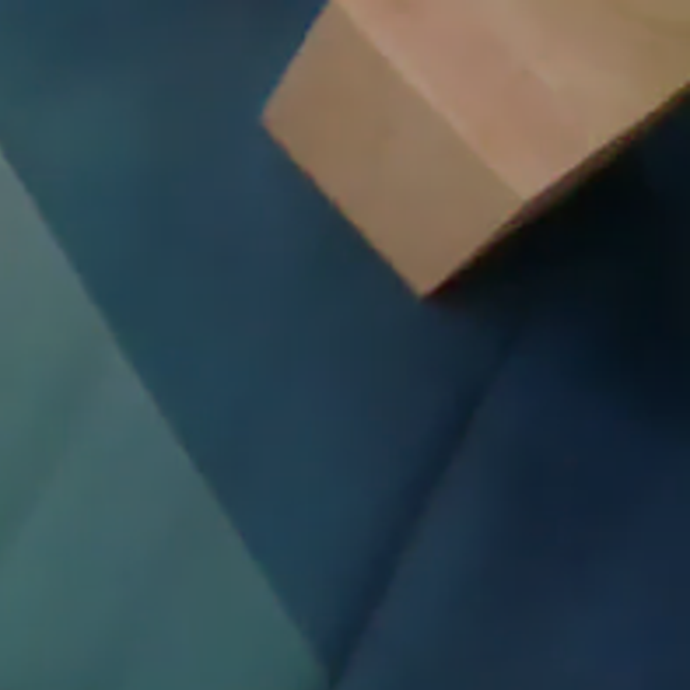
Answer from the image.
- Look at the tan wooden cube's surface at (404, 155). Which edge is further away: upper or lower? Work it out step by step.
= Normal (right, down, forward): (-0.73, 0.56, -0.38)
Result: The lower edge.
